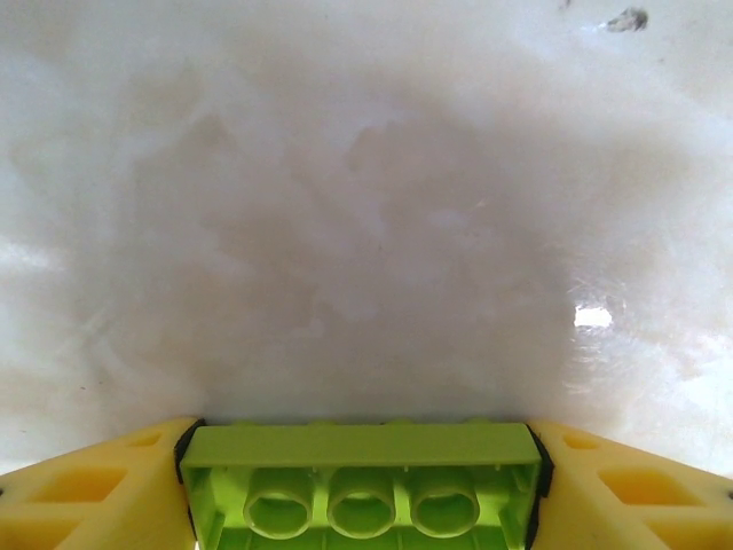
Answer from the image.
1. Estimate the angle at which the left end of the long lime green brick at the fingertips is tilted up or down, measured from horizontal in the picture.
Down by 1 degree.
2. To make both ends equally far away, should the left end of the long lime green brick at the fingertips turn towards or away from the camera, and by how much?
Turn it towards the camera by 1 degree.
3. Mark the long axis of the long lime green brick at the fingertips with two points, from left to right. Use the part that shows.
(177, 490) and (545, 485)
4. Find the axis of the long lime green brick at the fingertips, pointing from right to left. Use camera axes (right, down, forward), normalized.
x=-1.00, y=0.02, z=0.00
